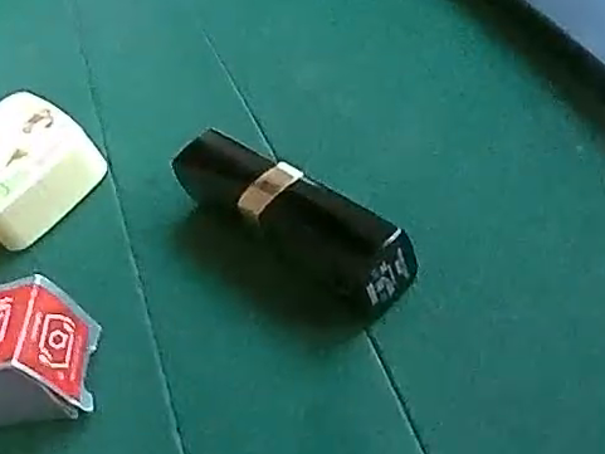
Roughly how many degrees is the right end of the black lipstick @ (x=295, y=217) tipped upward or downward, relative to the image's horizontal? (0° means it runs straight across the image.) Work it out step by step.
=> Ends: right (x=408, y=290); left (x=180, y=147)
Result: 32 degrees down
